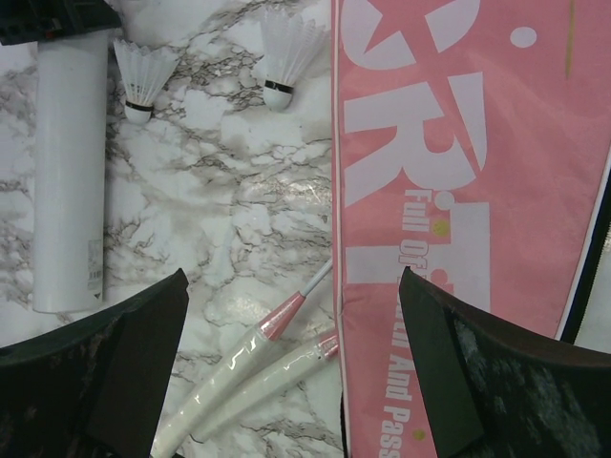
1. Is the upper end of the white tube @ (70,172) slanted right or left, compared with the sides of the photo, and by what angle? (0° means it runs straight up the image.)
Right by 2 deg
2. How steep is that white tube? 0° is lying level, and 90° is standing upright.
3 deg
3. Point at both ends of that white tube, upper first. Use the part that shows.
(76,22) and (65,312)
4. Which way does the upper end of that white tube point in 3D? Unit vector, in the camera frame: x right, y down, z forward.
(0.08, -1.00, -0.06)
